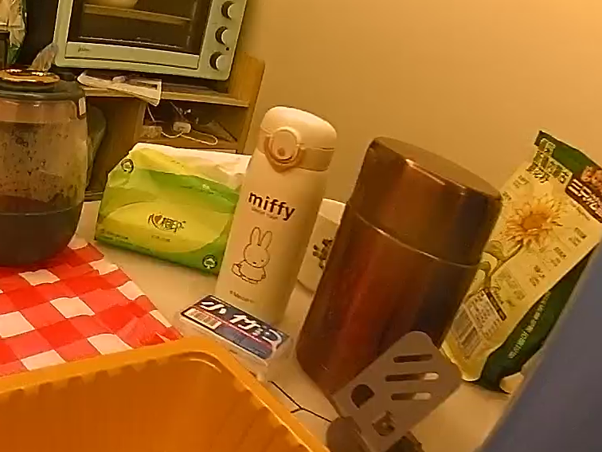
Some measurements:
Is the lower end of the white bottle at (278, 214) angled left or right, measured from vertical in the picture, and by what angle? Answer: 15° left
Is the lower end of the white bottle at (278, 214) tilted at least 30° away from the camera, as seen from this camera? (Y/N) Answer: N
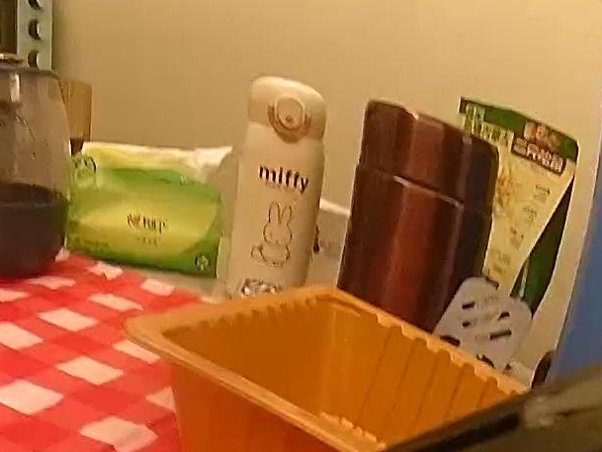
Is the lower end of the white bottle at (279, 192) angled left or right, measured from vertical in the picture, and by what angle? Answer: 8° left
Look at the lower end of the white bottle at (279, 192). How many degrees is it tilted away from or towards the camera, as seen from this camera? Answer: 6° away from the camera
